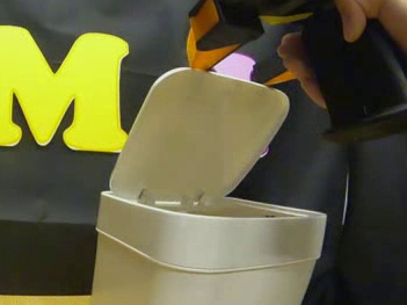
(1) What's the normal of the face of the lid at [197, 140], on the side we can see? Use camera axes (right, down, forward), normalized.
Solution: (0.41, 0.51, -0.76)
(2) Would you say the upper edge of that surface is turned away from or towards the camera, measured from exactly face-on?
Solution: towards
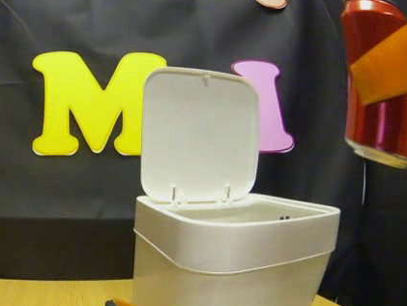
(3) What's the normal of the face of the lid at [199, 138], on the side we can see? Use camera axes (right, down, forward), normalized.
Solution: (0.48, 0.02, -0.88)
